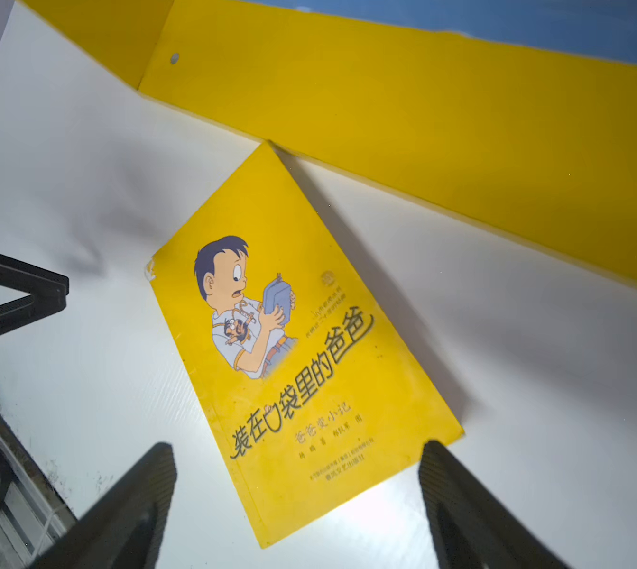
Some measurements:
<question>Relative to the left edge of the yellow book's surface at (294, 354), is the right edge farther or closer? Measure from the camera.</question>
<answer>Closer</answer>
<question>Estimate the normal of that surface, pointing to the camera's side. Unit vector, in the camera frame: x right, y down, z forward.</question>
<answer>x=-0.33, y=-0.10, z=-0.94</answer>
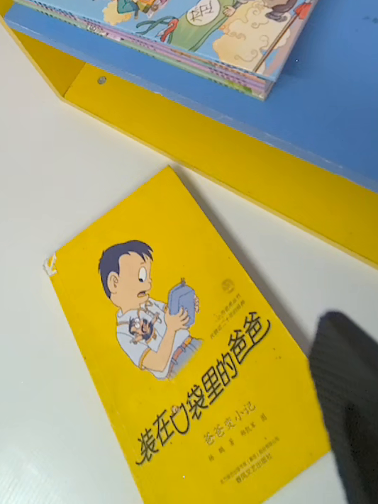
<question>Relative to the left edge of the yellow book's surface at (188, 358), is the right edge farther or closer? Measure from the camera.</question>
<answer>Closer</answer>
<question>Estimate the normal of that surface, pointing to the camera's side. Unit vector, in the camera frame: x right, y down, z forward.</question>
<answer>x=-0.19, y=-0.22, z=-0.96</answer>
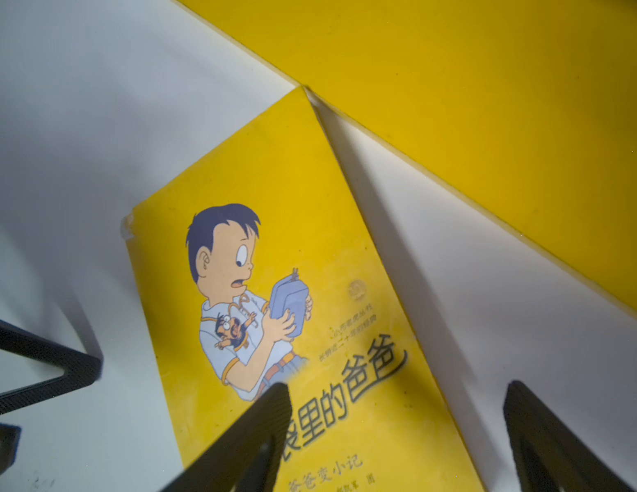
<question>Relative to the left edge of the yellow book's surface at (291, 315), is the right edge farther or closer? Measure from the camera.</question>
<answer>Closer</answer>
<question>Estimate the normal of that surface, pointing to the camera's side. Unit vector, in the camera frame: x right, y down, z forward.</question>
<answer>x=-0.49, y=-0.08, z=-0.87</answer>
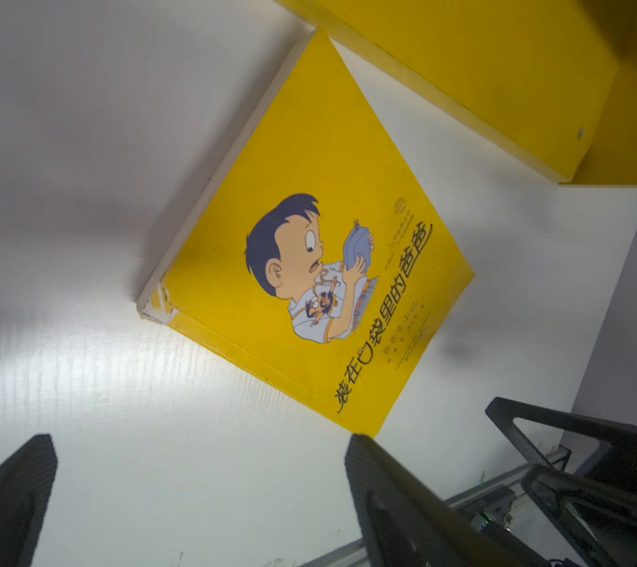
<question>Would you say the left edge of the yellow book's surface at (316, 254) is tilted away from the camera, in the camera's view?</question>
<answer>No</answer>
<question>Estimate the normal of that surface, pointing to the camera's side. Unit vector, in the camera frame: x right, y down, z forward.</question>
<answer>x=0.69, y=0.26, z=-0.67</answer>
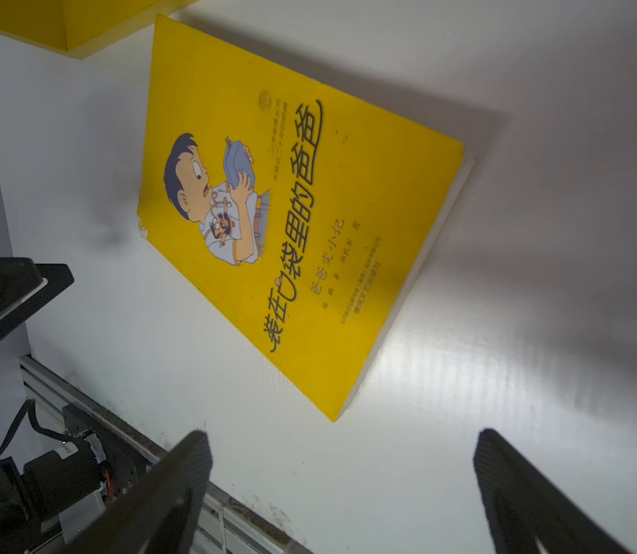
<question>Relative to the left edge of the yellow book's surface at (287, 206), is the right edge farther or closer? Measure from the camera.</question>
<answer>Closer</answer>
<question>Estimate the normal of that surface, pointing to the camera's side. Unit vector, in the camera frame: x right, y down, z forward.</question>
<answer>x=-0.57, y=0.18, z=-0.80</answer>
